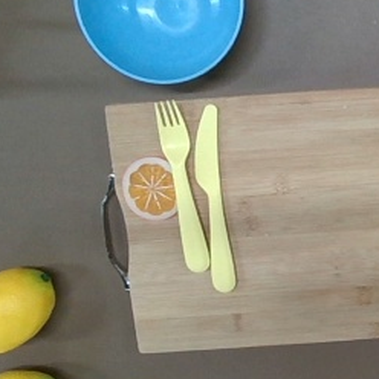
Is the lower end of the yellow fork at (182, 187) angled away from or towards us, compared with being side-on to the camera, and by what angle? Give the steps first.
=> Ends: lower (199, 272); upper (166, 101)
Axis, upper to lower (right, down, forward): (0.18, 0.98, 0.12)
Result: 6° away from us.
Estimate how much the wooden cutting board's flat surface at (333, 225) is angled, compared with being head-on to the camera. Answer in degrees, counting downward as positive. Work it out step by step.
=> Normal (right, down, forward): (-0.26, 0.19, -0.95)
Result: 14
